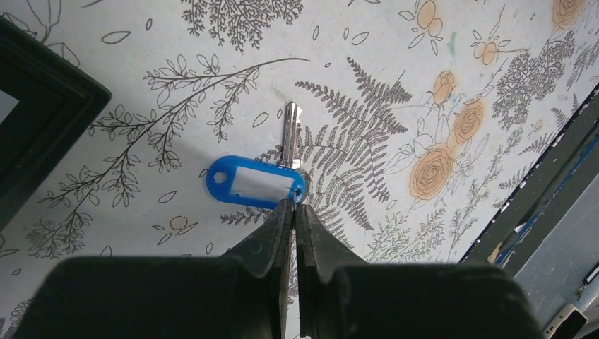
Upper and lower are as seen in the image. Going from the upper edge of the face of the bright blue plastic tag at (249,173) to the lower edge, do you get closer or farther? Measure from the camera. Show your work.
Normal (right, down, forward): (0.41, 0.41, -0.81)
Result: Farther.
